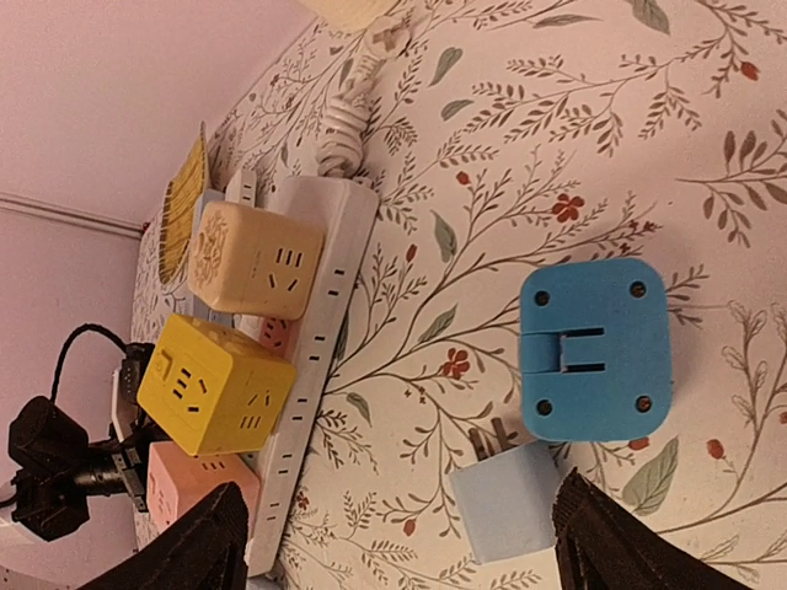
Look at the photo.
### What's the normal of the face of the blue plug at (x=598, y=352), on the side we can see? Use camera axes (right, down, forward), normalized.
[-0.54, -0.17, -0.82]

